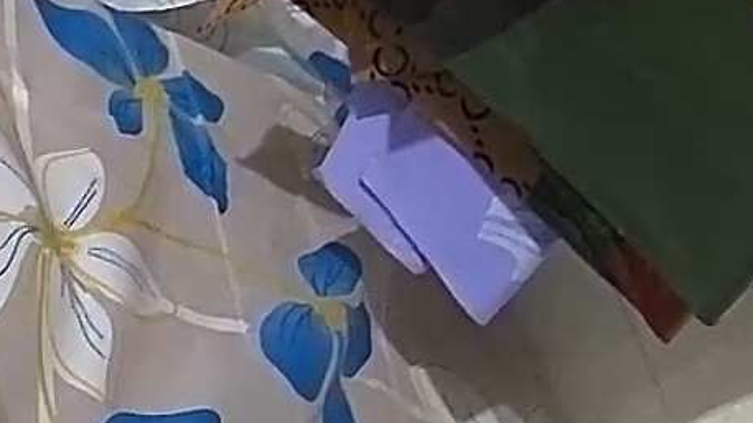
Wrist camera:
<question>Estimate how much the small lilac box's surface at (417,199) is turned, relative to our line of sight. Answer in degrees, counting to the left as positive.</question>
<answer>32</answer>
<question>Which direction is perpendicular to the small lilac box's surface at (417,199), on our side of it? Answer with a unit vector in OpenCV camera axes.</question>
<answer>(-0.56, 0.11, -0.82)</answer>
